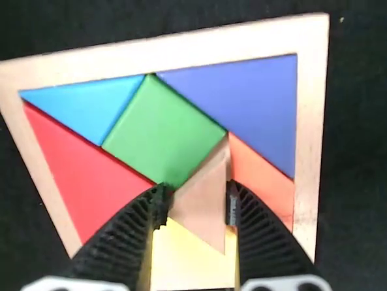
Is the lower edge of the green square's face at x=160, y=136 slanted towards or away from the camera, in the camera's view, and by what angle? Away by 25 deg.
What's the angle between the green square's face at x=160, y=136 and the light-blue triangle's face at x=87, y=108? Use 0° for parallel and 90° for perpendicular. 1 deg.
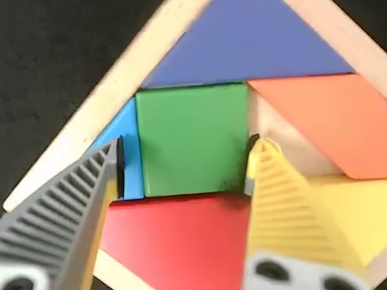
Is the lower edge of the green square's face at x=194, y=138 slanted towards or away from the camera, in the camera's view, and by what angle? Away by 18 deg.
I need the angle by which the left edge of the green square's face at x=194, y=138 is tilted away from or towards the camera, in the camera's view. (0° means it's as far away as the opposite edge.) Towards by 8 deg.
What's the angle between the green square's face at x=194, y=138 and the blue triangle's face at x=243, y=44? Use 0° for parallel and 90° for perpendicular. 3 deg.
